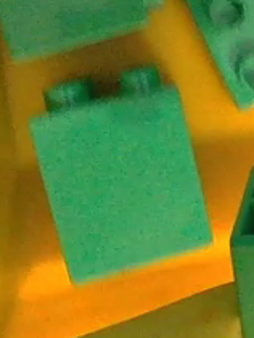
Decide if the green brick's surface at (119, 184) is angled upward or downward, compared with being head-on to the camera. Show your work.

Normal (right, down, forward): (-0.02, 0.19, -0.98)
Result: down

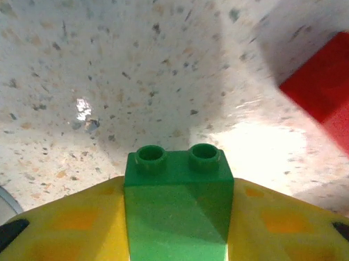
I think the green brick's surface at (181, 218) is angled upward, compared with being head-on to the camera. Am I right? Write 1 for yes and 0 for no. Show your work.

Normal (right, down, forward): (0.06, 0.47, -0.88)
Result: 0

